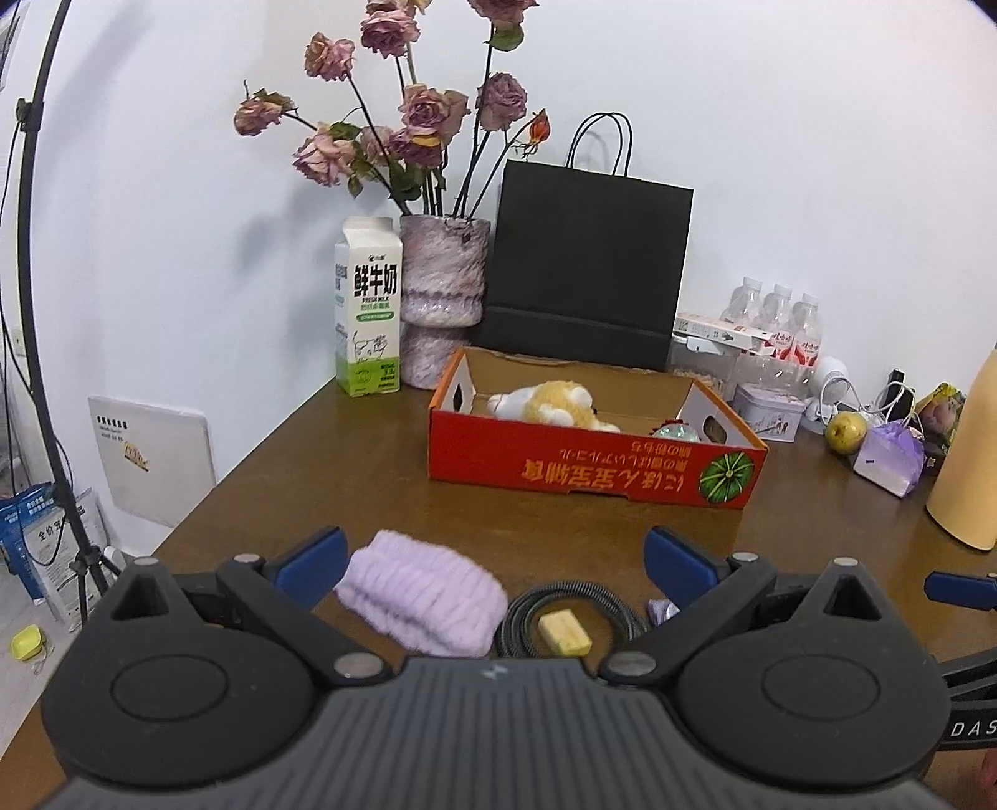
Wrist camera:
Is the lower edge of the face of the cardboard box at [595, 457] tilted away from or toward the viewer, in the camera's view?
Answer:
Away
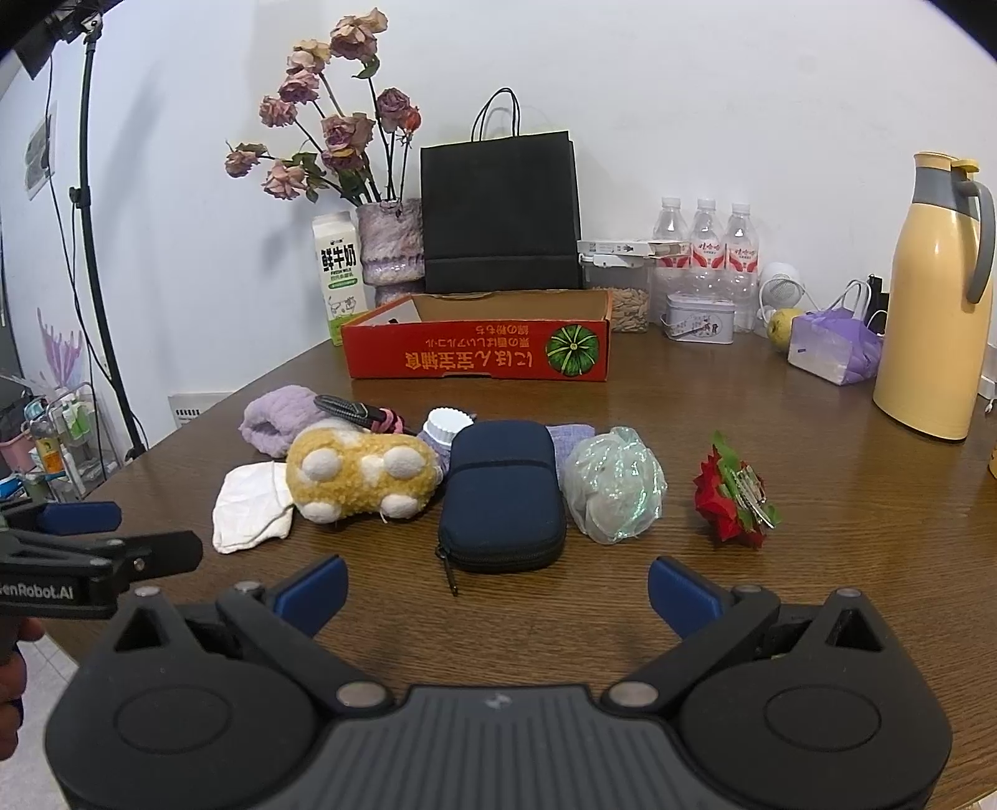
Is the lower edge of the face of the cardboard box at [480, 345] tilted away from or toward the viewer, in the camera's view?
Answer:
Away
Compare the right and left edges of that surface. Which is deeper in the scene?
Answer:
Left
